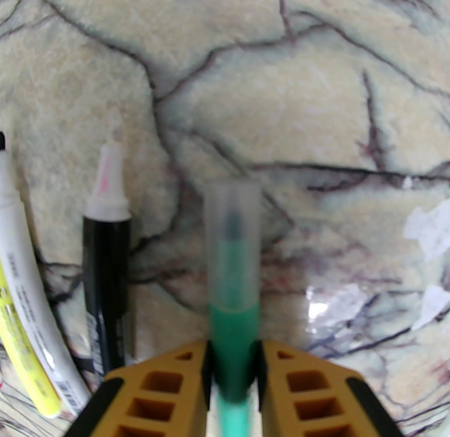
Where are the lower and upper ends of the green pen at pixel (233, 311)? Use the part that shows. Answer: (231, 436) and (235, 179)
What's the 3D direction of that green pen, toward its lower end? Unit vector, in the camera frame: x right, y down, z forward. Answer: (-0.01, 0.99, 0.15)
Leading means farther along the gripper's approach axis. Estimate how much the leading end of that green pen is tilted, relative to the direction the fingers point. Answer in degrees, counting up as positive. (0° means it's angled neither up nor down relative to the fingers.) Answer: 70
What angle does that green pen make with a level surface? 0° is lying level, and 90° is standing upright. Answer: 5°
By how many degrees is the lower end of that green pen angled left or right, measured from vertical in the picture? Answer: 1° left
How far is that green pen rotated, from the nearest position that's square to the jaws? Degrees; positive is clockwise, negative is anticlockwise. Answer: 0
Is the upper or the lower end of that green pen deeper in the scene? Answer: lower
